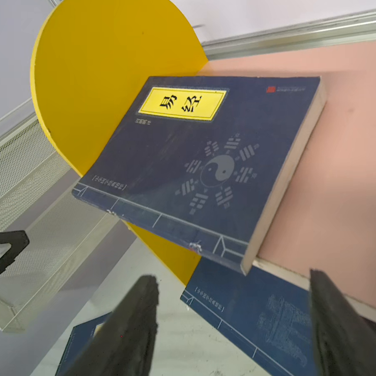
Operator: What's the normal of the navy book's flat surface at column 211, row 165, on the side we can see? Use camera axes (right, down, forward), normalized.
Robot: (-0.55, -0.45, -0.70)
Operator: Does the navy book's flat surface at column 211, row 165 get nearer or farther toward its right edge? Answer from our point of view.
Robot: Nearer
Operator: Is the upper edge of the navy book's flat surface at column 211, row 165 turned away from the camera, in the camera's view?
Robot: Yes
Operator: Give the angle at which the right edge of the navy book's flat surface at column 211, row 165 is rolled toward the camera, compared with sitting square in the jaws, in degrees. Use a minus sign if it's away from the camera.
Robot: 27
